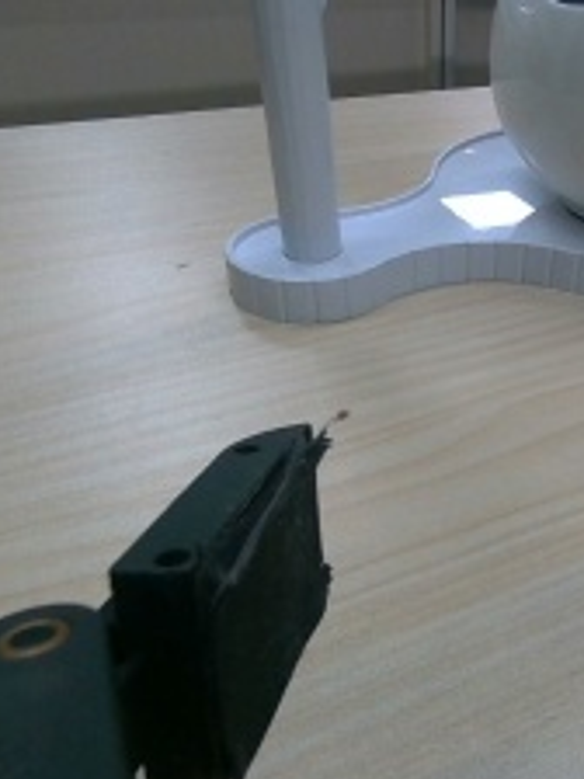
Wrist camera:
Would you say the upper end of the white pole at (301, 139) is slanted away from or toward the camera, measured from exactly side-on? toward
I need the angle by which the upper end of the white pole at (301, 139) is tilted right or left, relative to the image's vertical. left by 6°
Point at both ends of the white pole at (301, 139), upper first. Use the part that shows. (286, 1) and (313, 262)
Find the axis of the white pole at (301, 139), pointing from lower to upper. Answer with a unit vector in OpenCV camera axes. [-0.11, -0.82, -0.56]
